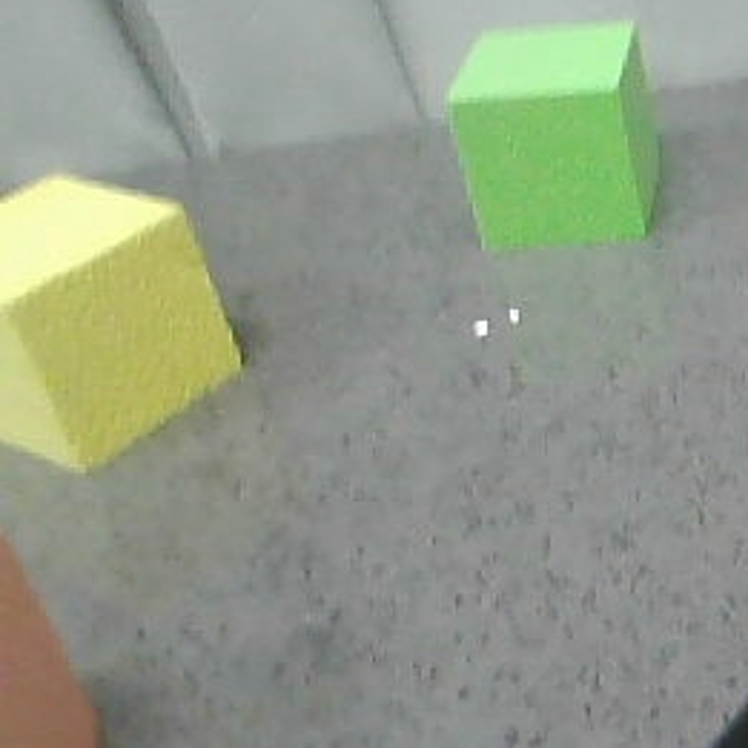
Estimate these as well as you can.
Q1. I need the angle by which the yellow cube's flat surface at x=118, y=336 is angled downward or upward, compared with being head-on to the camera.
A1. down by 15°

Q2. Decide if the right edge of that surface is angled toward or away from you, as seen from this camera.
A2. away

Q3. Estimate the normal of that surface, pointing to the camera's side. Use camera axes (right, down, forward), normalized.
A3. (0.68, 0.23, -0.70)

